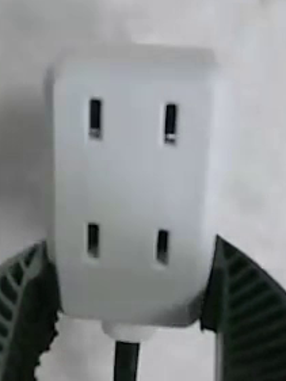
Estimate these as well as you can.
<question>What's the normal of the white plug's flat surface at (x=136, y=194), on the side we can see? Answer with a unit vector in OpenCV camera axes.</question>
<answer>(-0.04, 0.42, -0.91)</answer>
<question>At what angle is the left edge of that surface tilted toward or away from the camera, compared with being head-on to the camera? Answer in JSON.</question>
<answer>{"direction": "away", "degrees": 3}</answer>
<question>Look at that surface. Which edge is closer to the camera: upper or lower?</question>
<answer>Upper.</answer>
